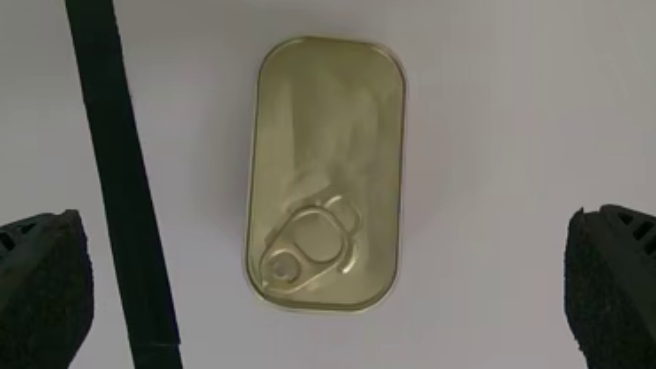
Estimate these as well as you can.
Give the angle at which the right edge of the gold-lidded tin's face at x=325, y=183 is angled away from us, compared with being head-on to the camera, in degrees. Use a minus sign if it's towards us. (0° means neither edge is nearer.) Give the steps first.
Normal (right, down, forward): [0.05, -0.10, -0.99]
Result: 3
